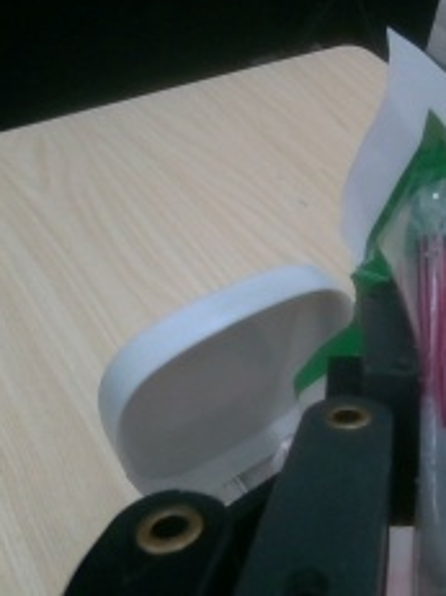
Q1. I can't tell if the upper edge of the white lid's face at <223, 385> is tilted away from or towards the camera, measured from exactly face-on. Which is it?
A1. Towards the camera.

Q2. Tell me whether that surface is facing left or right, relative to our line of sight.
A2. Right.

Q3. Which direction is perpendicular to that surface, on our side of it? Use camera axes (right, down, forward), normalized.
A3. [0.51, 0.66, -0.55]

